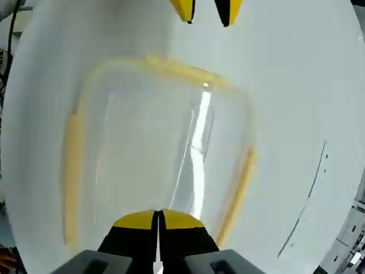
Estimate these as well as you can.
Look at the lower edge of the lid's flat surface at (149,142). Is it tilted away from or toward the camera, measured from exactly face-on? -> away
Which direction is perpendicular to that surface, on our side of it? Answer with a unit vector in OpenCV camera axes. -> (0.26, 0.14, -0.95)
